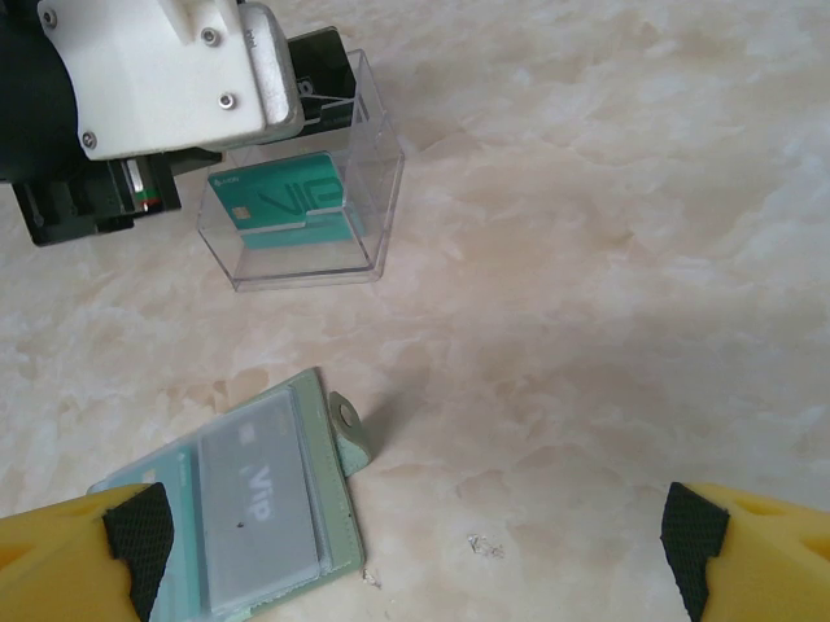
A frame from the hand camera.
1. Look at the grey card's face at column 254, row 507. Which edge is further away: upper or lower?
upper
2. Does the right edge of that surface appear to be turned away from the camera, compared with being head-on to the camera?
no
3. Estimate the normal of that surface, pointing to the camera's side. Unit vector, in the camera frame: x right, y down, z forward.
x=-0.34, y=-0.46, z=-0.82
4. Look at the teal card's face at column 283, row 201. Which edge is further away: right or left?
left
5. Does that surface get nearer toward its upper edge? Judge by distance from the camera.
yes
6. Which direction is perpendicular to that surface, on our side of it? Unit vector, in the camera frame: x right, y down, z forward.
x=-0.25, y=0.68, z=-0.69
